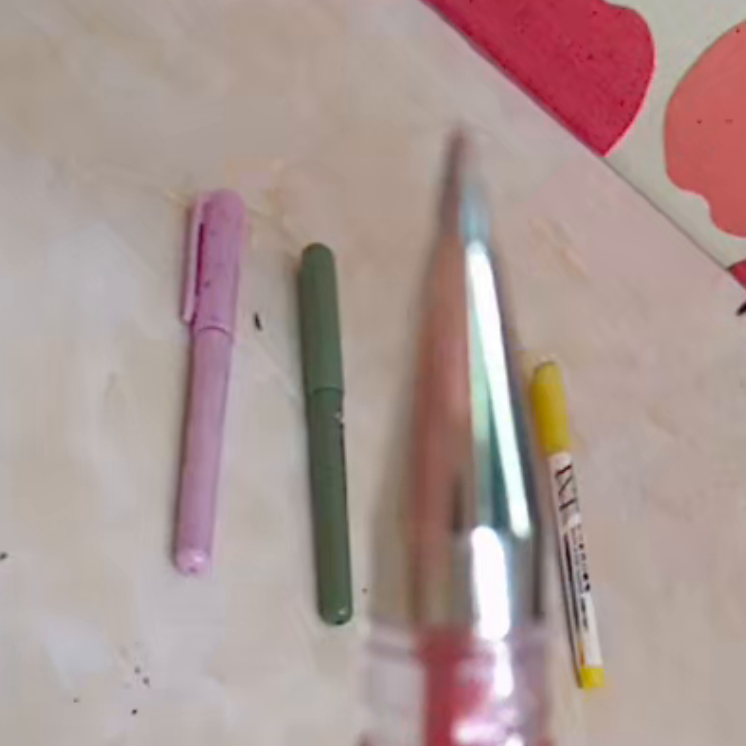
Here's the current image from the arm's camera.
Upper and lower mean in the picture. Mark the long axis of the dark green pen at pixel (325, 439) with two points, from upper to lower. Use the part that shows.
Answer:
(313, 245) and (336, 624)
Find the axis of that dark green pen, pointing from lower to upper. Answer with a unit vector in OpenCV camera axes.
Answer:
x=-0.06, y=-0.83, z=0.55
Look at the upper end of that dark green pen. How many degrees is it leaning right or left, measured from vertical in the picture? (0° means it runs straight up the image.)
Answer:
left by 3°
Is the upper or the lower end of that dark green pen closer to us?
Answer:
the lower end
